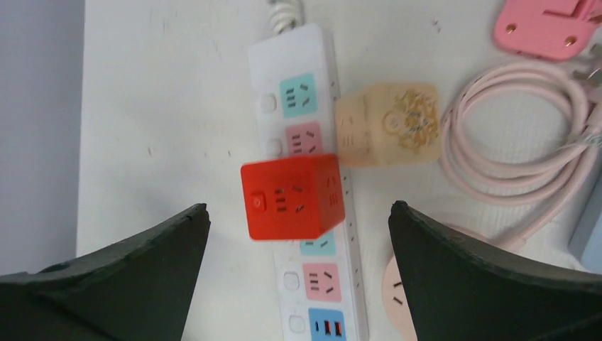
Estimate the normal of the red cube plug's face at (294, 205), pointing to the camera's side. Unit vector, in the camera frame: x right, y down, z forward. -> x=-0.42, y=0.07, z=-0.90
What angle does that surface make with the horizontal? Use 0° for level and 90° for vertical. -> 1°
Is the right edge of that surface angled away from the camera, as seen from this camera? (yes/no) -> no
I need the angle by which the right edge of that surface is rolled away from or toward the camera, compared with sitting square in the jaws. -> 24° toward
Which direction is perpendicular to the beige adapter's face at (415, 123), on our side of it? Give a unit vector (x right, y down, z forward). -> x=0.34, y=-0.01, z=-0.94
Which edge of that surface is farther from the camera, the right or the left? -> right
